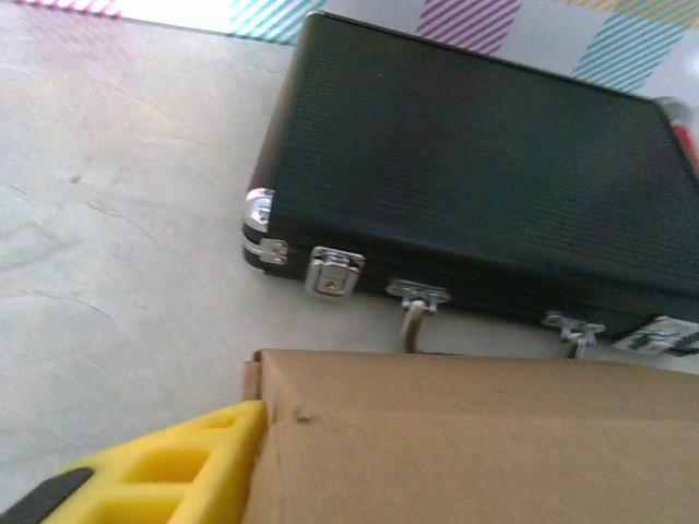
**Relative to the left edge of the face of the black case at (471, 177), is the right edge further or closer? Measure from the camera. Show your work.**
Normal (right, down, forward): x=0.20, y=-0.53, z=-0.82
Result: Further.

